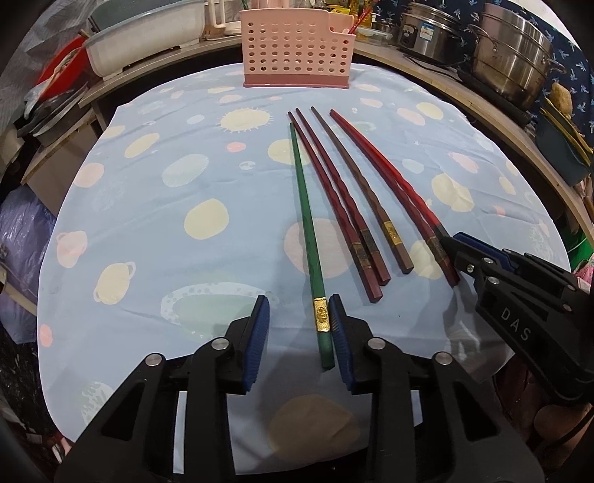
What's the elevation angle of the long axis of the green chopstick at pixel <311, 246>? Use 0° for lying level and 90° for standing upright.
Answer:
2°
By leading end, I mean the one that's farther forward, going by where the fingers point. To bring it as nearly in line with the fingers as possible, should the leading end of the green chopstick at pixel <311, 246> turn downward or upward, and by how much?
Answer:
turn it down by 40°
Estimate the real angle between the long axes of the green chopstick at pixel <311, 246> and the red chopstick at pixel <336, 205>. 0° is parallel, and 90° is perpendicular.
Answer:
8°
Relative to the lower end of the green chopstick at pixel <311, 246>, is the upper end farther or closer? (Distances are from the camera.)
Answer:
farther
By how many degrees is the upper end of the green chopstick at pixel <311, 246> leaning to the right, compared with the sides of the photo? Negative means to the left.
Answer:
-9
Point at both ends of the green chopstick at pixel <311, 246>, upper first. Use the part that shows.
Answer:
<291, 122> and <328, 369>
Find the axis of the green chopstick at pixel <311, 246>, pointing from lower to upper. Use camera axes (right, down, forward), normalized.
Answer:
[-0.09, -0.82, 0.56]
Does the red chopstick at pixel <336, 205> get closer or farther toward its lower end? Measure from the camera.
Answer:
closer
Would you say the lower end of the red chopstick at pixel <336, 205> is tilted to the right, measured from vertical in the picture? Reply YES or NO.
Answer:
YES
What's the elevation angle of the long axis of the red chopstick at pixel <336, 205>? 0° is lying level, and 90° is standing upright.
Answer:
1°
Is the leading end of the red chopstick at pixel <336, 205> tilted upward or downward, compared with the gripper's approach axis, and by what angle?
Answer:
up by 41°
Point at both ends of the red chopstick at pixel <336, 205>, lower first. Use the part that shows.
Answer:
<377, 301> and <289, 112>
